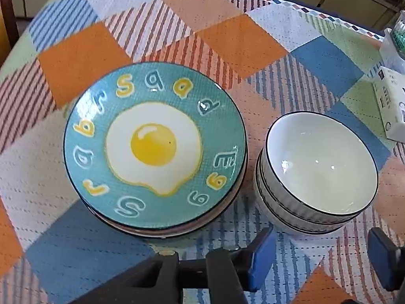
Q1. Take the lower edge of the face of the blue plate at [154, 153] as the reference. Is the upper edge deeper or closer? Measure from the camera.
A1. deeper

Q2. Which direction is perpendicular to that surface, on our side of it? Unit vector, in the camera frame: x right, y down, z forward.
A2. (0.14, -0.49, -0.86)

